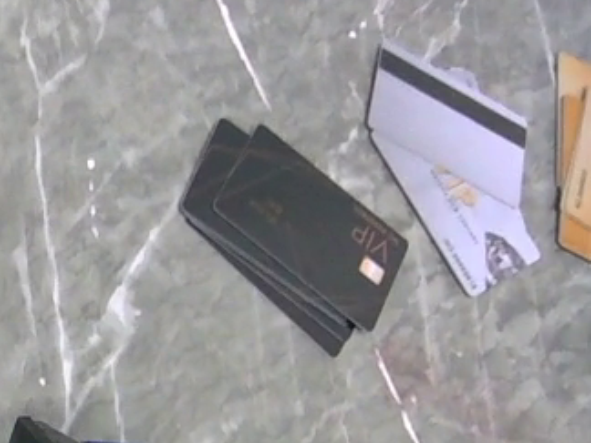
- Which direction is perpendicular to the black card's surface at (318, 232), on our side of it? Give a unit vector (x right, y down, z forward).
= x=0.67, y=-0.36, z=-0.65
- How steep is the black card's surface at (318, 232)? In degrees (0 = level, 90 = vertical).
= 1°.
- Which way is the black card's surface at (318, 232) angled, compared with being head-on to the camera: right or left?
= Right.
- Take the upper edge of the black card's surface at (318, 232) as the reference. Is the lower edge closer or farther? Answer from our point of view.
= Closer.
